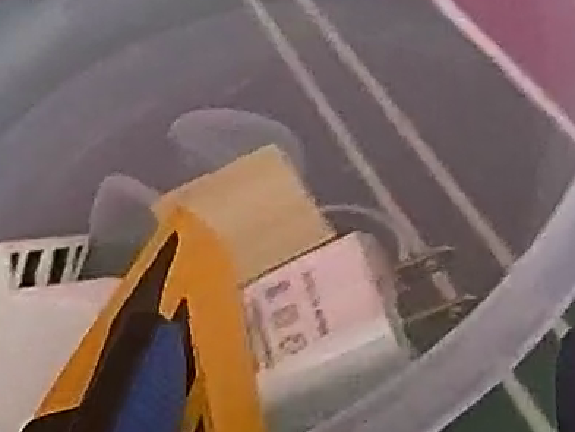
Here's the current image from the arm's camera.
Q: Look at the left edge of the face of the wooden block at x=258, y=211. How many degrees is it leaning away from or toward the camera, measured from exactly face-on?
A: 13 degrees away from the camera
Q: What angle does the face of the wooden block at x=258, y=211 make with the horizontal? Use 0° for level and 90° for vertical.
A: 12 degrees
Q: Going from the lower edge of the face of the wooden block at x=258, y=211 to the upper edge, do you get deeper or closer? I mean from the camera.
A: deeper
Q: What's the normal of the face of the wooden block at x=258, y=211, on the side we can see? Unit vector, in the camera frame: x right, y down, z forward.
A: (-0.16, -0.57, -0.81)
